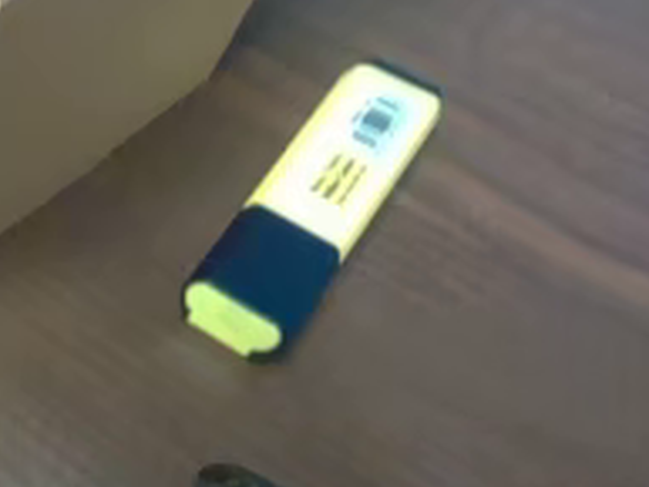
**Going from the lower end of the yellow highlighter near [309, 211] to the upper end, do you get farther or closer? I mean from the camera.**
Farther.

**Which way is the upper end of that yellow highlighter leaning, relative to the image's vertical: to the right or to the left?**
Right.

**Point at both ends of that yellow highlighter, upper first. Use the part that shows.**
[401, 72] and [222, 342]

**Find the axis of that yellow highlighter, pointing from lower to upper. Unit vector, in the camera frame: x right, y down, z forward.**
x=0.32, y=-0.58, z=0.75

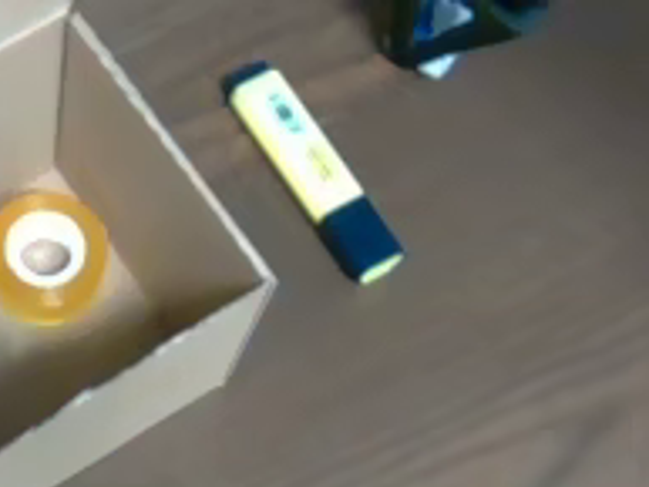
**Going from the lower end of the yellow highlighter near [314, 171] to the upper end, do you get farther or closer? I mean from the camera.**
Farther.

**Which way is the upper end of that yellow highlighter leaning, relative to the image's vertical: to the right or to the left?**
Left.

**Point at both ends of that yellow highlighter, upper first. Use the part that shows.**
[240, 66] and [384, 273]

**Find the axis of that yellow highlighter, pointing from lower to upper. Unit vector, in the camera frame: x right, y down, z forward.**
x=-0.55, y=-0.78, z=0.29

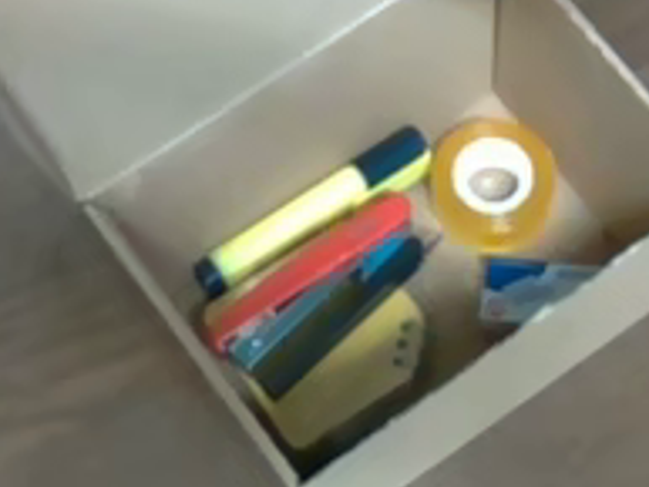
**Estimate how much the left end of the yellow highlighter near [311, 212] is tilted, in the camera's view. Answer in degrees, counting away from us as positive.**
-8

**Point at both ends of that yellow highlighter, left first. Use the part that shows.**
[197, 282] and [426, 140]

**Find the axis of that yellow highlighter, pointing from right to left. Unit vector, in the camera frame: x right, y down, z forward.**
x=-0.84, y=0.52, z=-0.14

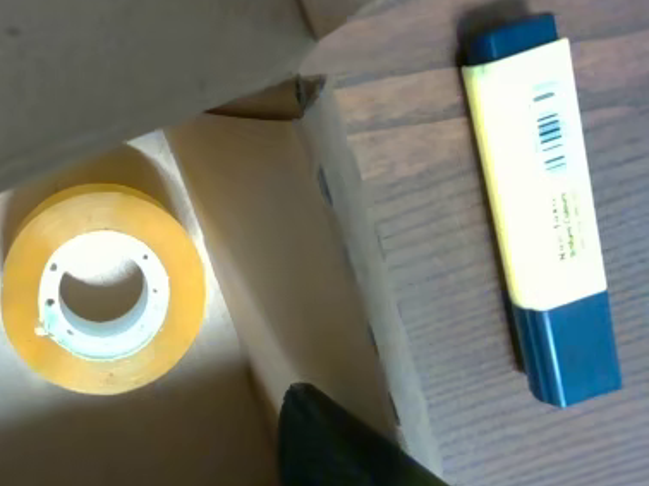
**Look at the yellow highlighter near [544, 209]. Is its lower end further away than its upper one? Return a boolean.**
True

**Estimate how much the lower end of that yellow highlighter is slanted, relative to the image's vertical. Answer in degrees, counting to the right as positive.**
11

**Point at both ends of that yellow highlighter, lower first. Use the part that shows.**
[582, 407] and [509, 23]

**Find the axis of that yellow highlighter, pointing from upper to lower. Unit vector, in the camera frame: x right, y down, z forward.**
x=0.23, y=0.91, z=0.34

